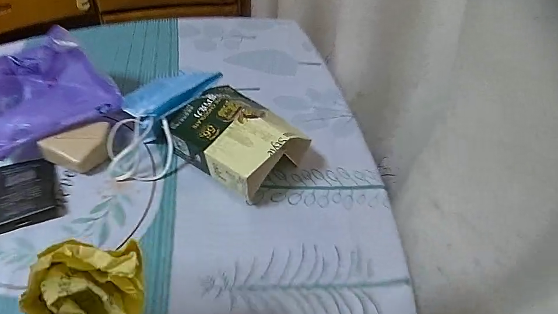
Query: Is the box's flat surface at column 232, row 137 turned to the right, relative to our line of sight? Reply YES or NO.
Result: NO
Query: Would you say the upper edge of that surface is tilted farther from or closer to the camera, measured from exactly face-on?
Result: farther from the camera
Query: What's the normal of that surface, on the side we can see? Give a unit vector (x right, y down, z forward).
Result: x=-0.10, y=-0.60, z=-0.79
